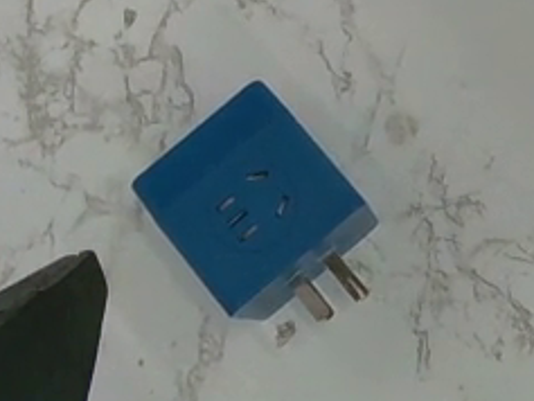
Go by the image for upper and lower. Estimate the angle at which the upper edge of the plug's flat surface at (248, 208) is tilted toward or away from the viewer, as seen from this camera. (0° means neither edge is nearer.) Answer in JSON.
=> {"direction": "away", "degrees": 8}
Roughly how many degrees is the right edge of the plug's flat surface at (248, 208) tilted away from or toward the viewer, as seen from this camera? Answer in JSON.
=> {"direction": "toward", "degrees": 13}
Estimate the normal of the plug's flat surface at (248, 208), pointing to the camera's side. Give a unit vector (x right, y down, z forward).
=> (-0.21, -0.14, -0.97)
